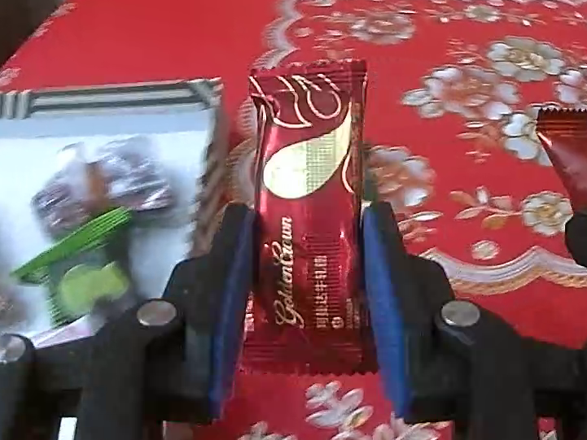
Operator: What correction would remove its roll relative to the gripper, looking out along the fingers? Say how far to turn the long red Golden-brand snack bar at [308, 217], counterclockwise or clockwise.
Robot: Turn it 1° clockwise
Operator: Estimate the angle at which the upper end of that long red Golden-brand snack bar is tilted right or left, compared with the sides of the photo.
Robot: 1° left
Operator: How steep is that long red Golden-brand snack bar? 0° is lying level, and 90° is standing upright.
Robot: 23°
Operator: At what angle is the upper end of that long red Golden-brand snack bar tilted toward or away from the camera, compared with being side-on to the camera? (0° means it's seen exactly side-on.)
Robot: 14° away
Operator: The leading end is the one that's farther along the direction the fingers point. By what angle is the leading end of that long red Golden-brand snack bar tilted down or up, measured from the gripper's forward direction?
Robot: 47° up
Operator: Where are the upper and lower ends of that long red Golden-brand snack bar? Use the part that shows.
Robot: [306, 60] and [310, 372]
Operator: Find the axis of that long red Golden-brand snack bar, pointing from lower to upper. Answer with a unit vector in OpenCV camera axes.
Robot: [-0.01, -0.98, 0.22]
